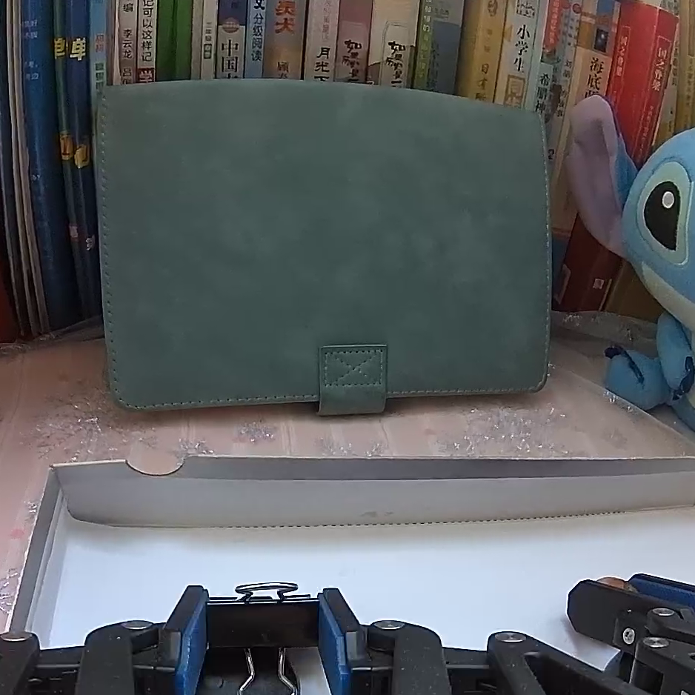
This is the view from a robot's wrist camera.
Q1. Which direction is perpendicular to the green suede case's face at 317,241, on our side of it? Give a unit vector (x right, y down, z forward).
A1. (0.26, 0.11, -0.96)

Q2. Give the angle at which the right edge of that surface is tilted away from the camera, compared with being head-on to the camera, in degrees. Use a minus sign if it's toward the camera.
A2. 12

